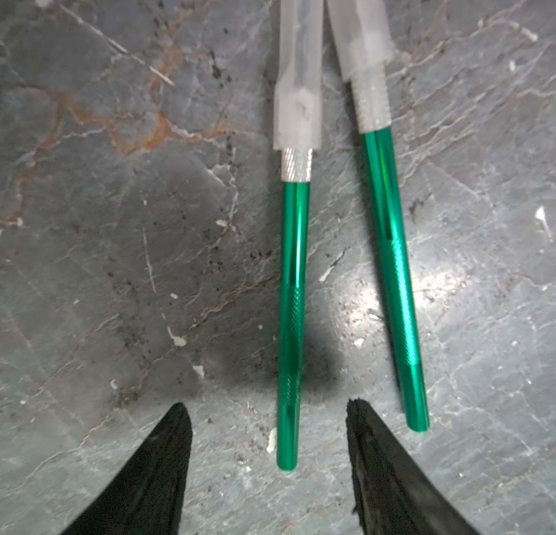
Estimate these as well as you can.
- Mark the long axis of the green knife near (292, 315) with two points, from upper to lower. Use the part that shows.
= (296, 182) and (287, 470)
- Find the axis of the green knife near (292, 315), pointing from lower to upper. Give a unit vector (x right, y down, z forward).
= [0.02, -0.94, -0.35]
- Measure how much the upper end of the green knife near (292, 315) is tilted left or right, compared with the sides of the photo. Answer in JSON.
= {"direction": "right", "degrees": 2}
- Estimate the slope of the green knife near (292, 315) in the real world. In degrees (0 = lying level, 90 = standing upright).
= 2°.
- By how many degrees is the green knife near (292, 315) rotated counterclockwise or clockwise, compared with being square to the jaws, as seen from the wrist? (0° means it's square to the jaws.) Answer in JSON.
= {"direction": "clockwise", "degrees": 1}
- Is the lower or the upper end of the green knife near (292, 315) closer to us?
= The upper end.
